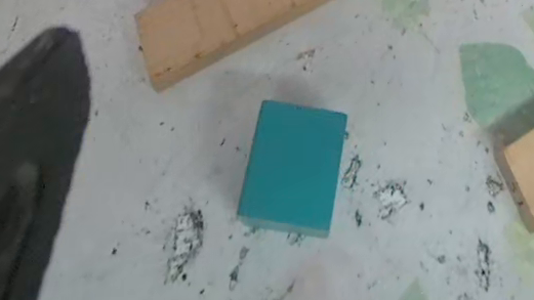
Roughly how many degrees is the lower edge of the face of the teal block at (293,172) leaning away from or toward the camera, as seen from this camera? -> Toward by 7 degrees
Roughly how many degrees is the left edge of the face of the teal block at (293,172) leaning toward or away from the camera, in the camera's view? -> Away by 1 degree
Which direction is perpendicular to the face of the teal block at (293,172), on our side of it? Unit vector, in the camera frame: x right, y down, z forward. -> x=-0.05, y=-0.15, z=-0.99
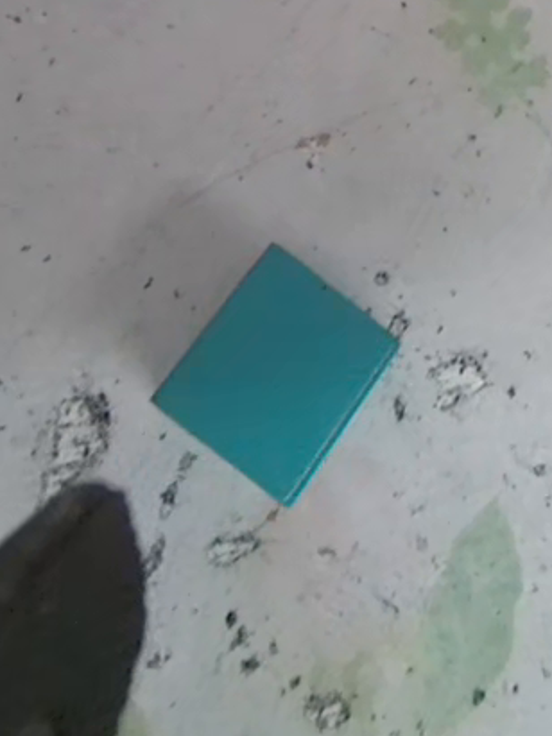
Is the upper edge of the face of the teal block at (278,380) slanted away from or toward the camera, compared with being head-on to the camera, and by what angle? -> 0 degrees
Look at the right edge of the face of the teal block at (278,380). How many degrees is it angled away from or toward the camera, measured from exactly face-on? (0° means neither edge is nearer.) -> Toward by 1 degree
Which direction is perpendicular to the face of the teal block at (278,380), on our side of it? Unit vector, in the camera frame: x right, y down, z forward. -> x=-0.01, y=-0.02, z=-1.00
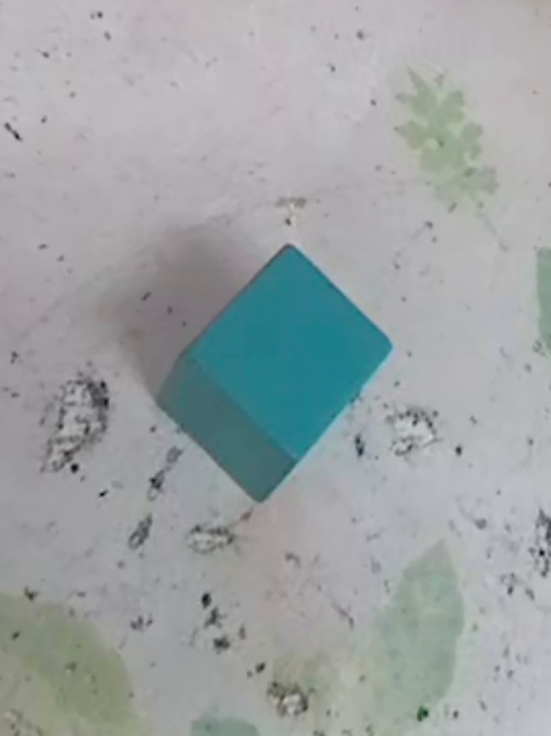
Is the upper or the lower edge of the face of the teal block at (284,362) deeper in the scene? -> Upper
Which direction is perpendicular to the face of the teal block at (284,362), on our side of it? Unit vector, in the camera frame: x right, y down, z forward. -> x=0.22, y=-0.27, z=-0.94
